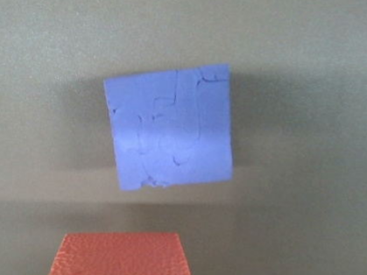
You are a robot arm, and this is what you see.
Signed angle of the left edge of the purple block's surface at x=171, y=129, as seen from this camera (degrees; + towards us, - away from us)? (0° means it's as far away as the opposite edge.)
7
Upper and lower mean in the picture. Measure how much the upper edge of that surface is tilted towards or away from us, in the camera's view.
8 degrees towards us
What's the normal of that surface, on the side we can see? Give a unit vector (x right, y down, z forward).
x=0.15, y=0.16, z=-0.98
